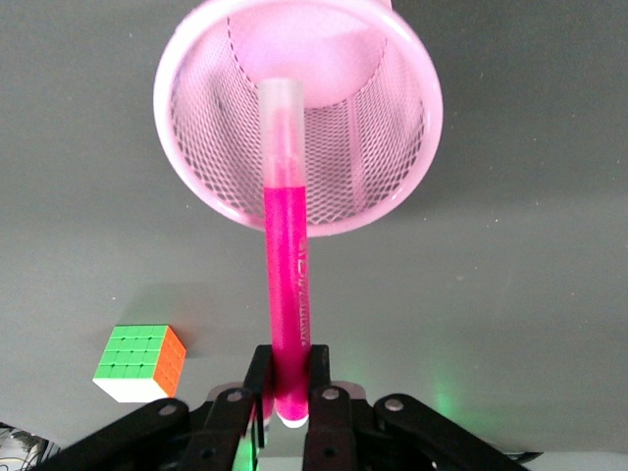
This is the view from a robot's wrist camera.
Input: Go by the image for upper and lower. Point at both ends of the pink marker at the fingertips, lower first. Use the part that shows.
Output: (294,427) and (279,78)
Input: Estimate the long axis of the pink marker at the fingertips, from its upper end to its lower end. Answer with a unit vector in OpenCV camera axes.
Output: x=0.03, y=0.98, z=0.18
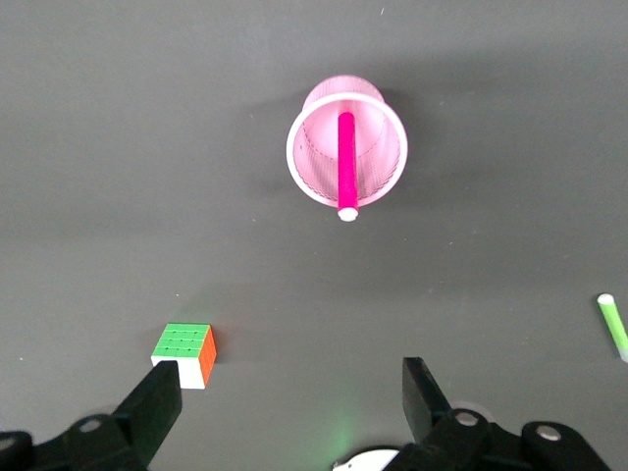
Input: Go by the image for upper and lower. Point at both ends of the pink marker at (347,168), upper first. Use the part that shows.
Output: (346,112) and (347,221)
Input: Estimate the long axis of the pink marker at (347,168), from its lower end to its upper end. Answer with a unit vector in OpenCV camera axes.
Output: x=0.04, y=-0.88, z=0.48
